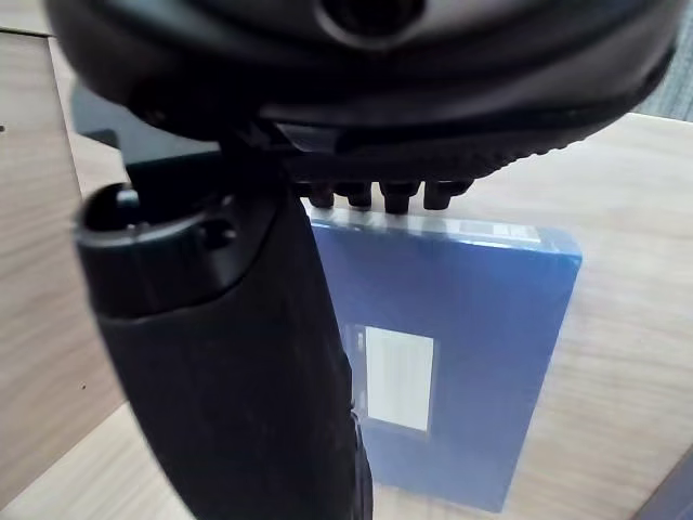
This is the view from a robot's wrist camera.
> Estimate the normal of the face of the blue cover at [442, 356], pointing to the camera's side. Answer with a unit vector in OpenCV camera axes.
[-0.25, 0.47, -0.84]
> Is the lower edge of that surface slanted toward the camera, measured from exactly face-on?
no
